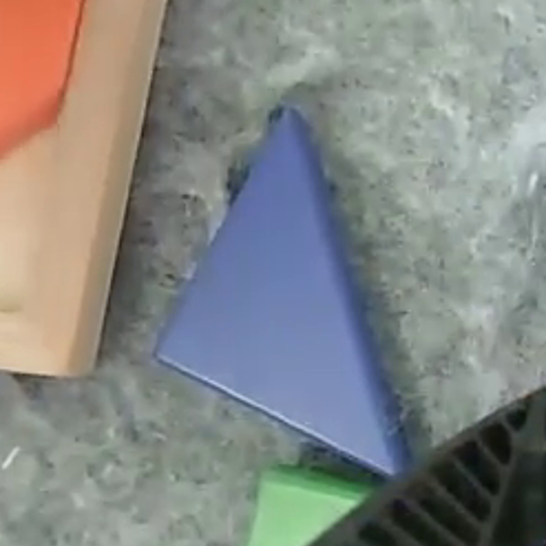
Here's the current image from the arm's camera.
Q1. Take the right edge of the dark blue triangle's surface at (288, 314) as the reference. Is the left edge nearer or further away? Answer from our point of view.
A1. Further away.

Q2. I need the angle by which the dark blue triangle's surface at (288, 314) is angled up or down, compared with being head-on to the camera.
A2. Up by 1°.

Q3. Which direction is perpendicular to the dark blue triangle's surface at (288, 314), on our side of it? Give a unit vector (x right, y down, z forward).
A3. [-0.30, -0.06, -0.95]

